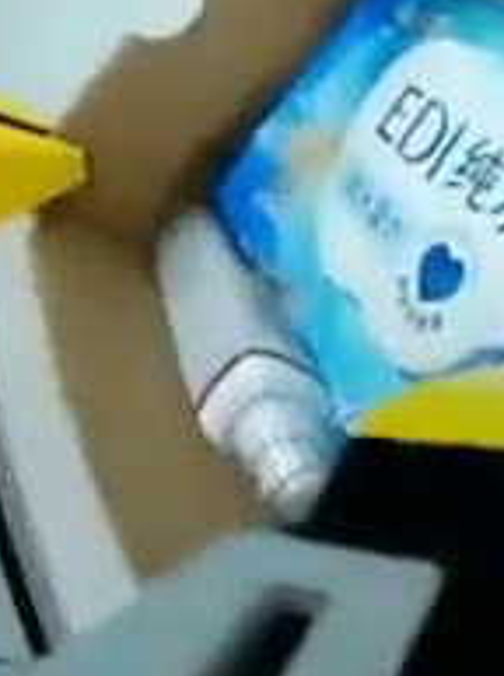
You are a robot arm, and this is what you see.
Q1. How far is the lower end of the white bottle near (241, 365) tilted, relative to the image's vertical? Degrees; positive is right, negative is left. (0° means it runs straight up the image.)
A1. 26

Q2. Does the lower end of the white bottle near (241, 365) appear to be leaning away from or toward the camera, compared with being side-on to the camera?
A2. toward the camera

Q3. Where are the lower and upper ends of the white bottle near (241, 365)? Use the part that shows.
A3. (319, 508) and (175, 215)

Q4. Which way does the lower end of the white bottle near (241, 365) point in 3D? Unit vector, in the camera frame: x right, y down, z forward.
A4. [0.34, 0.70, -0.63]

